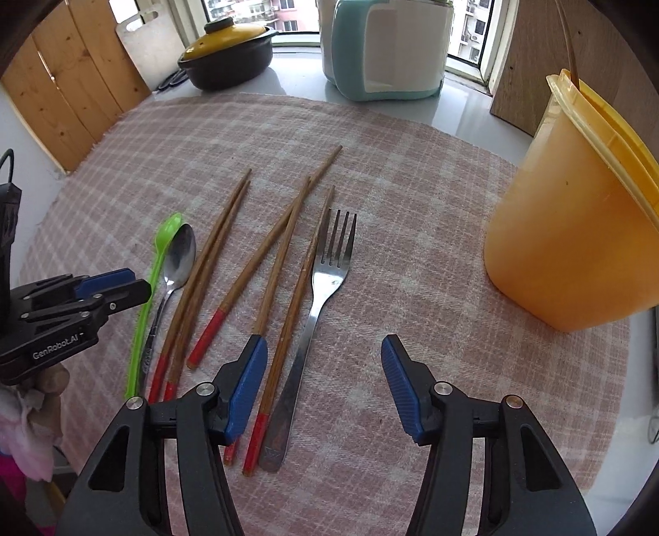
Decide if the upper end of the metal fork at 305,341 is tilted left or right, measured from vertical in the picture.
right

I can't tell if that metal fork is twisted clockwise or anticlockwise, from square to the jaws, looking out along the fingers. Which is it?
clockwise

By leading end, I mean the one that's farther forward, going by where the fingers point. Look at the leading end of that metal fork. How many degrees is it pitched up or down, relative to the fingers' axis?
up by 54 degrees

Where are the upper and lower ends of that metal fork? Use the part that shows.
345,211 and 265,470

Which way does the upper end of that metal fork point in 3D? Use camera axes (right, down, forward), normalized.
(0.27, -0.89, 0.37)

